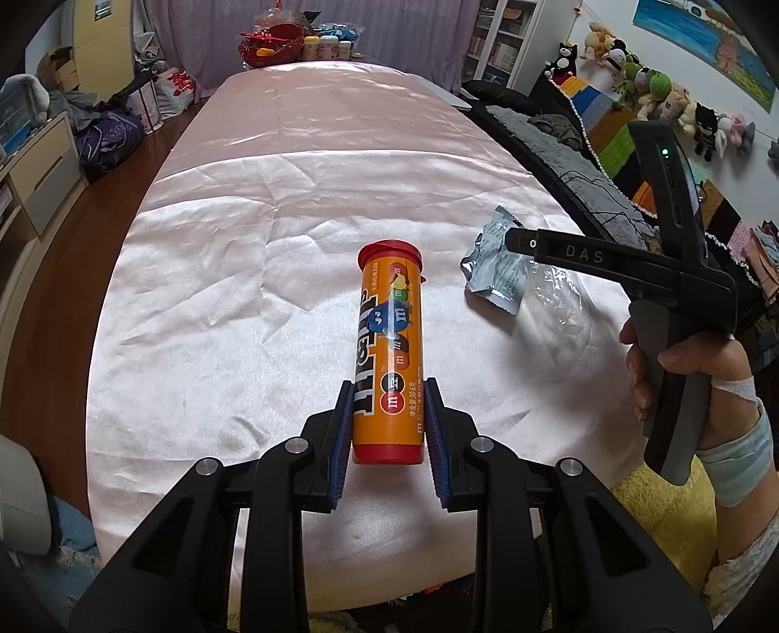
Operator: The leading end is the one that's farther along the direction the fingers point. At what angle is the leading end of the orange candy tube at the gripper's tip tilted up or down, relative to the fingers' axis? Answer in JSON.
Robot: {"direction": "up", "degrees": 45}
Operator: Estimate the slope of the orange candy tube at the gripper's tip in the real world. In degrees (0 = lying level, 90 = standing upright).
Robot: 4 degrees
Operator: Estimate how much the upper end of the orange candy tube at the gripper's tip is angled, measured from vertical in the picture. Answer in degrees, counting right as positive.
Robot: 0
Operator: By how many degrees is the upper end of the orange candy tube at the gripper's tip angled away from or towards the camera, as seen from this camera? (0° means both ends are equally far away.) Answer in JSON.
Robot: {"direction": "away", "degrees": 25}
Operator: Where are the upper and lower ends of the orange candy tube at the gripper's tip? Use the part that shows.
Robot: [391, 240] and [390, 465]
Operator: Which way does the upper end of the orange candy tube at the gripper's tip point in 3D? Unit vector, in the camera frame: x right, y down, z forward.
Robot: (0.01, -0.88, 0.48)
